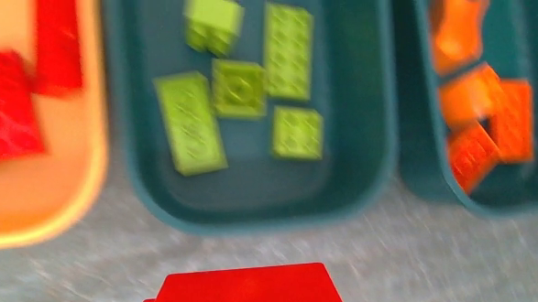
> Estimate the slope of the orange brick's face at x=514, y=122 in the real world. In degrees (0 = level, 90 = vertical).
4°
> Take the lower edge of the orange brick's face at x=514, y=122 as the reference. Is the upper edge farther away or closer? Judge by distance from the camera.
farther away
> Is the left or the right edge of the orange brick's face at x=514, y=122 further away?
right
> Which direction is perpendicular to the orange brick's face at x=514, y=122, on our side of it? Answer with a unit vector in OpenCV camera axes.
(0.33, -0.17, -0.93)
